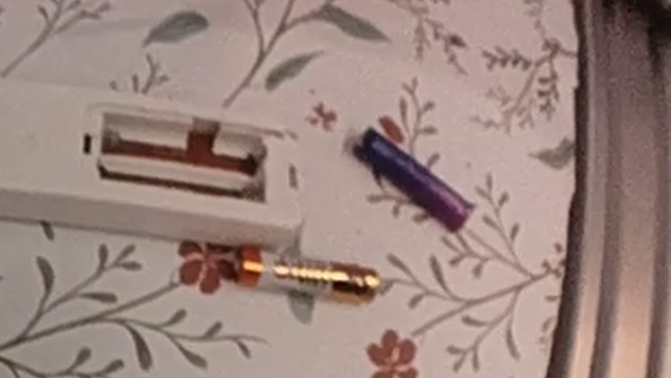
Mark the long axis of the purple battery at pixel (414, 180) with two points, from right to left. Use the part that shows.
(466, 222) and (361, 139)
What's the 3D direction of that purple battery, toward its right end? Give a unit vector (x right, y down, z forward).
(0.81, 0.57, 0.12)
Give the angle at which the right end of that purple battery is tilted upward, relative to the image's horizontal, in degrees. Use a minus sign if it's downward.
-38
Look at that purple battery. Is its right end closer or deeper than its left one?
Deeper
